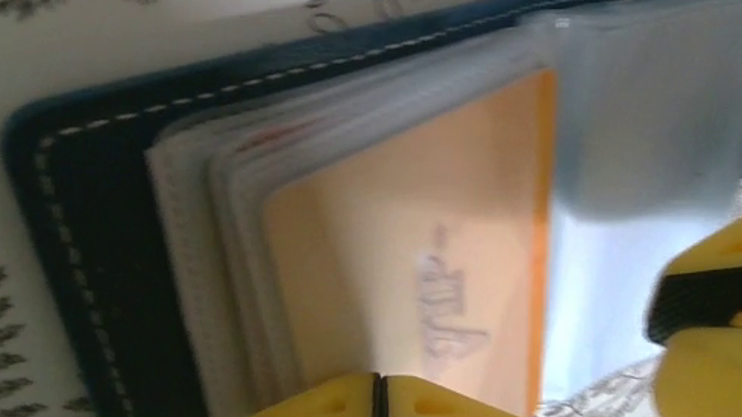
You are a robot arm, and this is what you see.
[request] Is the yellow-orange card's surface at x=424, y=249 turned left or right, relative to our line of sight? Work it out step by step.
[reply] Normal (right, down, forward): x=0.57, y=0.35, z=-0.74
Result: Right.
